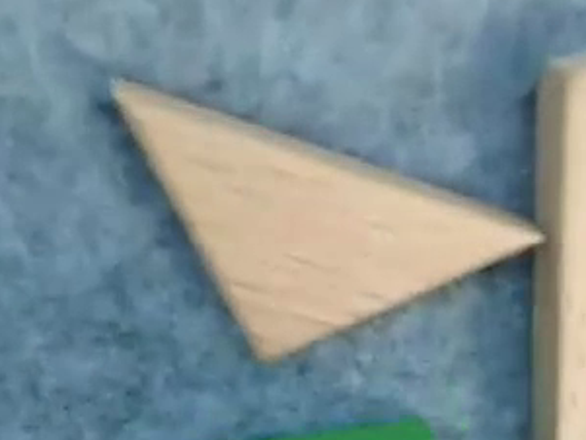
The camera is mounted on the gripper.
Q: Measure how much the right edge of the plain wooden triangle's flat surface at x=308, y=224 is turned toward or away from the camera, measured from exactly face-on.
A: Away from the camera by 9°
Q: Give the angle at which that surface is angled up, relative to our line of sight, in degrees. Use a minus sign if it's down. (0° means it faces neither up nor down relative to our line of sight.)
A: -17
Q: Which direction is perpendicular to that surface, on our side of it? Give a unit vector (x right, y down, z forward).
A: x=0.13, y=0.29, z=-0.95
